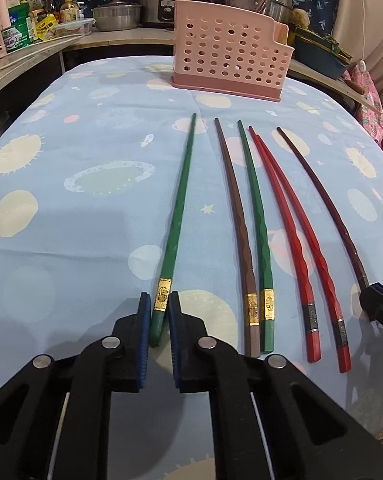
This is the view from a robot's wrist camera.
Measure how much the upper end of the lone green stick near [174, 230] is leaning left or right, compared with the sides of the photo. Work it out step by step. Ends: upper [194, 113]; lower [152, 346]
Result: 10° right.
